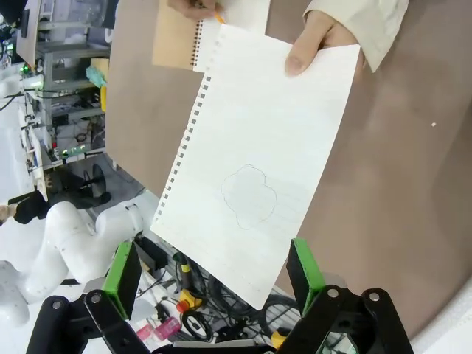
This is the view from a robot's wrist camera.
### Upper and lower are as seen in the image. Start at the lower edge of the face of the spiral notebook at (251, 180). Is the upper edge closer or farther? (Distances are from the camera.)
farther

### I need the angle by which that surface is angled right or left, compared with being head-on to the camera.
left by 19 deg

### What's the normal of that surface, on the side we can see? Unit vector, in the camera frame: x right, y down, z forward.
[-0.38, -0.15, -0.91]

